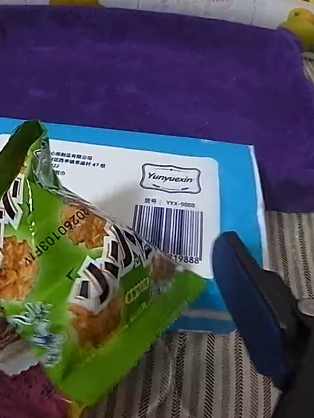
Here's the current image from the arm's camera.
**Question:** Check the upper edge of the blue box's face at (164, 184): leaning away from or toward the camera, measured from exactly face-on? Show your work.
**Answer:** Normal (right, down, forward): x=0.12, y=-0.55, z=-0.83
Result: Away

